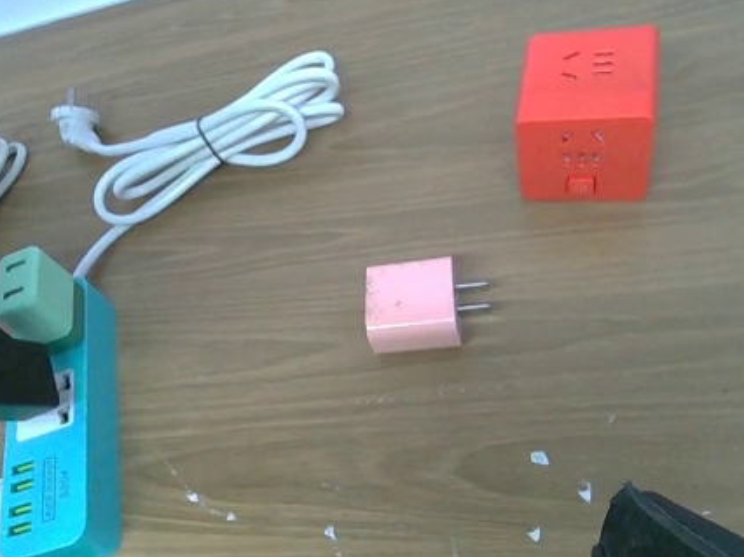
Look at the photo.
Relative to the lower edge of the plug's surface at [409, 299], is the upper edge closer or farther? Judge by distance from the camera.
Farther

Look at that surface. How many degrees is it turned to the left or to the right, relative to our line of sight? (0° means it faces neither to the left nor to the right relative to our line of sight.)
To the left by 12 deg

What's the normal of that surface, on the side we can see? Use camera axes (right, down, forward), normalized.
(-0.23, -0.53, -0.81)

